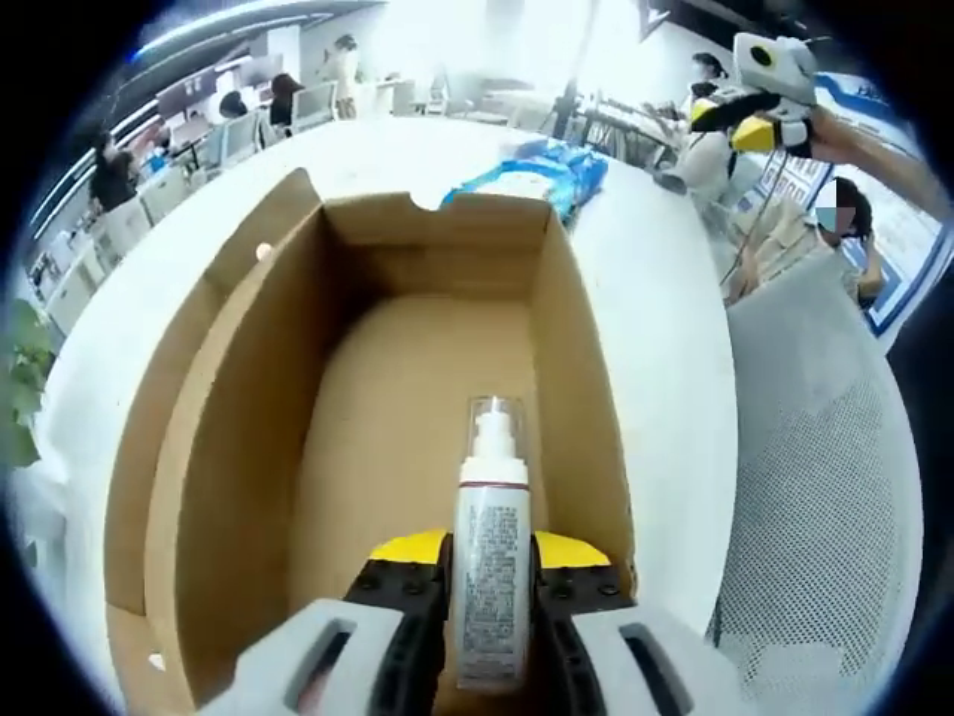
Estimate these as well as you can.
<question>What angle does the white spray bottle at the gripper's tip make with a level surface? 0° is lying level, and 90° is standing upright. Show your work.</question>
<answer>Ends: upper [495, 397]; lower [490, 692]
Axis, lower to upper (right, down, forward): [0.05, -0.67, 0.74]
Up: [0.07, -0.59, -0.81]
Result: 12 deg</answer>
